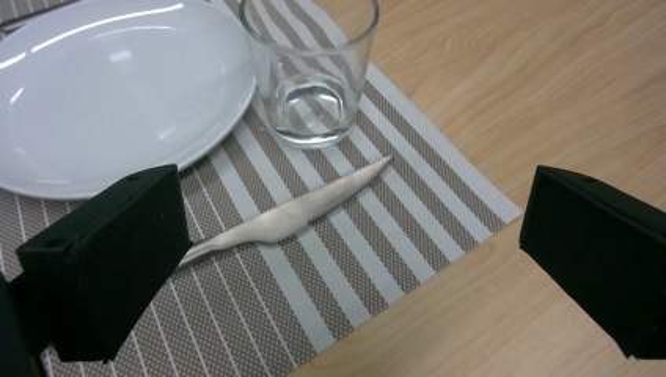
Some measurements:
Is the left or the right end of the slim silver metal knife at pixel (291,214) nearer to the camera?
the left end
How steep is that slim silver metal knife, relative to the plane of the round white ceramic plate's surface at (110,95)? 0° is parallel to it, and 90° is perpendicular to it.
0°
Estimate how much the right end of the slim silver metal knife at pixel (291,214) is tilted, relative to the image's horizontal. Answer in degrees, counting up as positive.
25
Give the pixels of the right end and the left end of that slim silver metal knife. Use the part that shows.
(396,165) and (177,266)
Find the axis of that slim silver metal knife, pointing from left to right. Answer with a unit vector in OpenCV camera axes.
x=0.88, y=-0.40, z=0.27
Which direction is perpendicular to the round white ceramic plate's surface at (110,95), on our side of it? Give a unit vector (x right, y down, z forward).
x=0.04, y=-0.49, z=-0.87
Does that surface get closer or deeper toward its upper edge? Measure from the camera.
deeper
